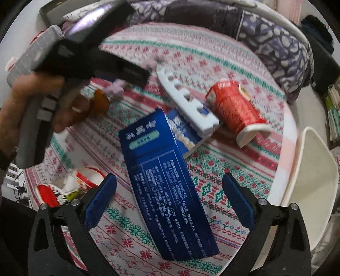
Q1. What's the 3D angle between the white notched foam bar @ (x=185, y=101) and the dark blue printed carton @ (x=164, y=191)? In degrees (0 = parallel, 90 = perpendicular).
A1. 18°

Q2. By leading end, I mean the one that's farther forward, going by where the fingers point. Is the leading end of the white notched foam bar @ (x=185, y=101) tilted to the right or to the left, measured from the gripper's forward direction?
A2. left

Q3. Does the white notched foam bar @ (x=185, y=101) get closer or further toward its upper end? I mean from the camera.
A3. further

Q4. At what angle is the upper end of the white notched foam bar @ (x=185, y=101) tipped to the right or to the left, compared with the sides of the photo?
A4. 39° left

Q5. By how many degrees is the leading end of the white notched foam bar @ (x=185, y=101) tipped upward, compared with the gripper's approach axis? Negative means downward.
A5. 40

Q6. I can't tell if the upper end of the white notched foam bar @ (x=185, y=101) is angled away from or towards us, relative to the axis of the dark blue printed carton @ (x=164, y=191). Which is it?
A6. away

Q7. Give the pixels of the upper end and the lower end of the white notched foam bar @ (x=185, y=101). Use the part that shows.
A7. (x=158, y=70) and (x=210, y=134)

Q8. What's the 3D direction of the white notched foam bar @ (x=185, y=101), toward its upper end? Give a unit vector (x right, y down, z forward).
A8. [-0.40, -0.74, 0.54]

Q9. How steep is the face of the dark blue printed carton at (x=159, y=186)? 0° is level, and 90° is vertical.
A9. 13°

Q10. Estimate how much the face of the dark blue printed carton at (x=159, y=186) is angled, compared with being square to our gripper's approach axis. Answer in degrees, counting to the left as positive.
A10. 15

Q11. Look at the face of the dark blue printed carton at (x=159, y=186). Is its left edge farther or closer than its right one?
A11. farther

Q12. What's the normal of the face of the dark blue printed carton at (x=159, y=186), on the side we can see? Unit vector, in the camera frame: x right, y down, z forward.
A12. [-0.24, -0.19, -0.95]

